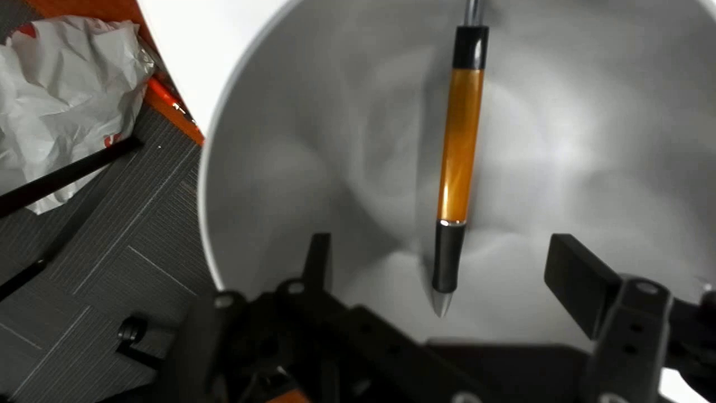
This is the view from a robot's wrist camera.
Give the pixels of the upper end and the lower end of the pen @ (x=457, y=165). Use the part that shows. (x=475, y=0) and (x=440, y=316)
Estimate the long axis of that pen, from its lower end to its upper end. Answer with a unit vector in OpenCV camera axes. (0.00, -0.90, -0.43)
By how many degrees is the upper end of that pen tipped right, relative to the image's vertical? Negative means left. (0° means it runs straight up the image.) 6
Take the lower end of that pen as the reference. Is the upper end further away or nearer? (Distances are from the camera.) Nearer
